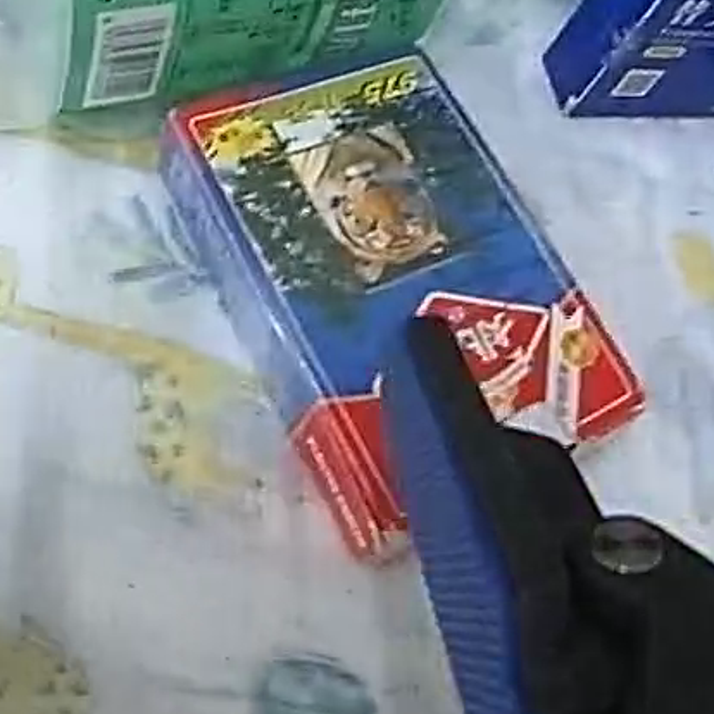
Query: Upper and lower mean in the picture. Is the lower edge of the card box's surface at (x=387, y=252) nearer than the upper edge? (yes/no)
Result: yes
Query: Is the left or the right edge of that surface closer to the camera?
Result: the left edge
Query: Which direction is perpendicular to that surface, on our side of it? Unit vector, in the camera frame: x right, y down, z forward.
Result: [0.30, -0.38, -0.88]
